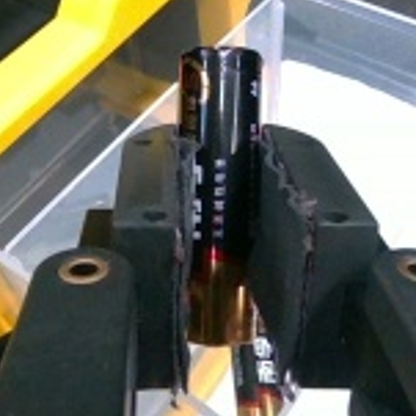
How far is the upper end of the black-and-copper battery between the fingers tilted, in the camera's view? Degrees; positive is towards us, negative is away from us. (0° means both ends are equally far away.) 5
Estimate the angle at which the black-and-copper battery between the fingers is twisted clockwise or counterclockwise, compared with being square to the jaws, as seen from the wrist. 1° clockwise
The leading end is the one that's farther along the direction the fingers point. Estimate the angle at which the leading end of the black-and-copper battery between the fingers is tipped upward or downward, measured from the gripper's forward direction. 73° upward
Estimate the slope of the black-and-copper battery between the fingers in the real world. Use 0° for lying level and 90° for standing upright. 41°
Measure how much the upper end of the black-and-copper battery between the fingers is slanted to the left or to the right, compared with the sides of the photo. 1° to the right
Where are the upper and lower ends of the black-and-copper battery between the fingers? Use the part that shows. (226, 47) and (219, 343)
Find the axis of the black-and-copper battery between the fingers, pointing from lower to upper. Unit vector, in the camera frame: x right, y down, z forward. [0.03, -0.99, -0.10]
